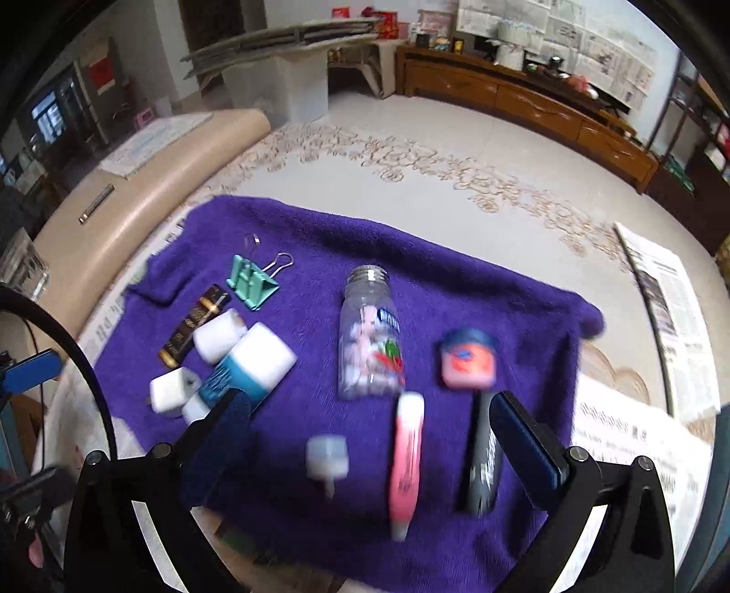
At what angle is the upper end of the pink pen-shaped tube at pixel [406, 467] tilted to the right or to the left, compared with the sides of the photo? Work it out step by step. Ends: upper [410, 392]; lower [399, 541]
Result: 4 degrees to the right.
